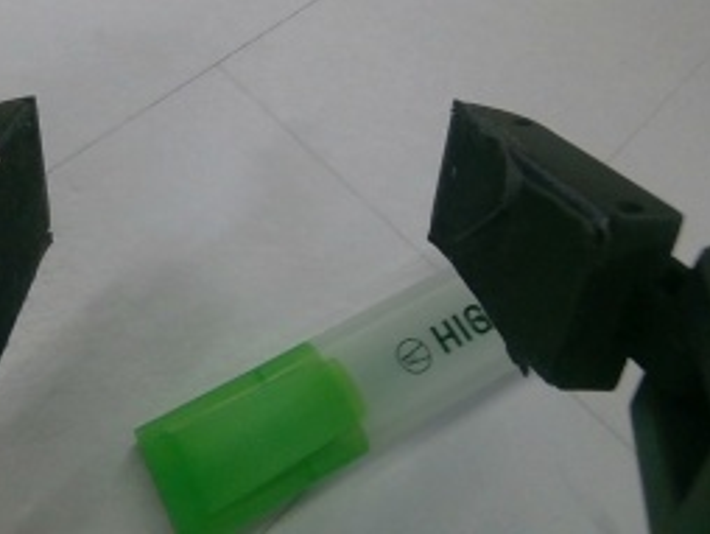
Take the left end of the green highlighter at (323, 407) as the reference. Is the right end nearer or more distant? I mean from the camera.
more distant
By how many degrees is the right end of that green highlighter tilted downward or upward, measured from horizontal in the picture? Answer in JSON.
{"direction": "up", "degrees": 29}
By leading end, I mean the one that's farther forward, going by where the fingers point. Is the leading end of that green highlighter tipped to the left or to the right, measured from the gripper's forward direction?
right
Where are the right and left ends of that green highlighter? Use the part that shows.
(485, 316) and (160, 496)
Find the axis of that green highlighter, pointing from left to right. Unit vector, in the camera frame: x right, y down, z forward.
(0.81, -0.42, 0.42)
